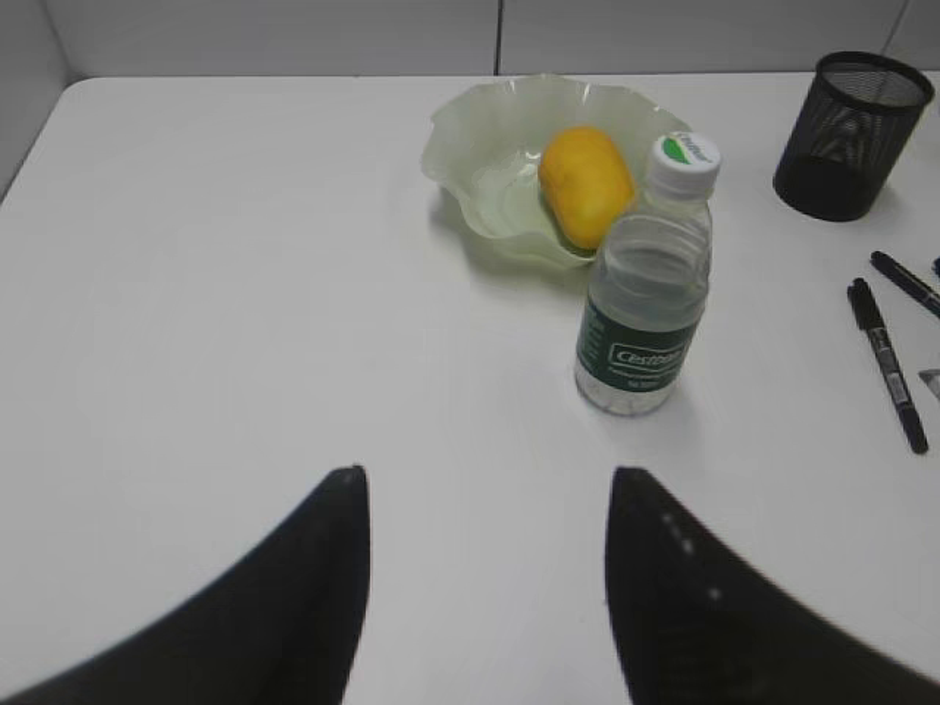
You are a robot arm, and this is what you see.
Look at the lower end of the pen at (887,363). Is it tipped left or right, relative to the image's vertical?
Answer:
right
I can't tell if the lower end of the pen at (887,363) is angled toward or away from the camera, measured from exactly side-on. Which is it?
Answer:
toward the camera
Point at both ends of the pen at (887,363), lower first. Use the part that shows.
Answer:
(922,453) and (854,279)
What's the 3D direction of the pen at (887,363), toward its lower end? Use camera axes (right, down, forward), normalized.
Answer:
[-0.08, 0.77, -0.64]
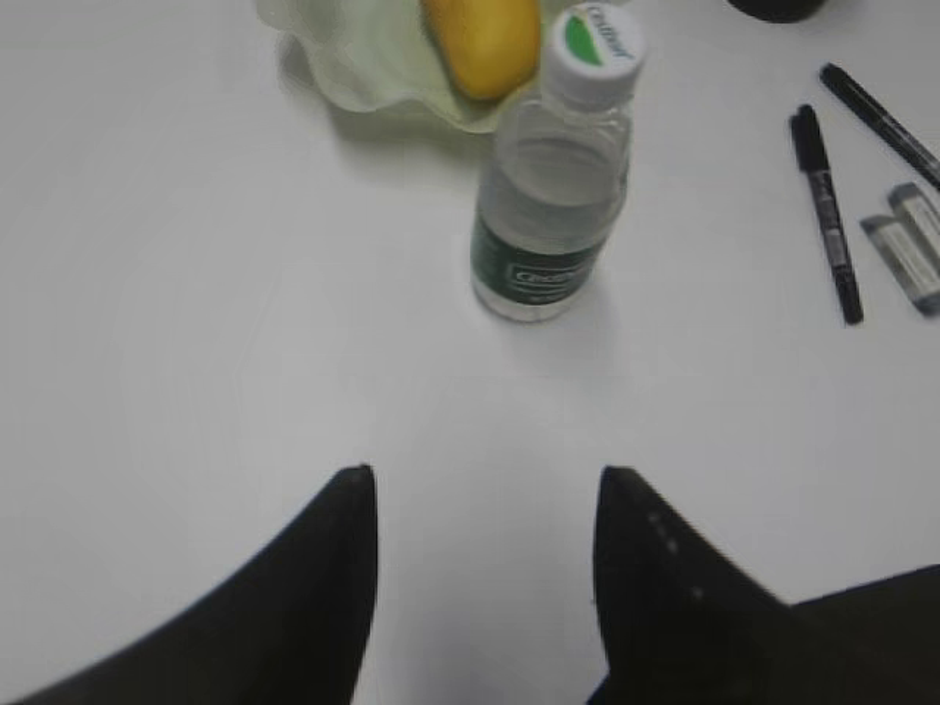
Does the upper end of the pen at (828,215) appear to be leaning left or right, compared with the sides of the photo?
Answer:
left
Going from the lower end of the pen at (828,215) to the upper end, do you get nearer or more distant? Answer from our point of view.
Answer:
more distant
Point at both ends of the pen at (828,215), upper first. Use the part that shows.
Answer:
(800,106) and (856,324)
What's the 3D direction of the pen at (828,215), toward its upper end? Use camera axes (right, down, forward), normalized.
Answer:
[-0.04, -0.94, 0.33]
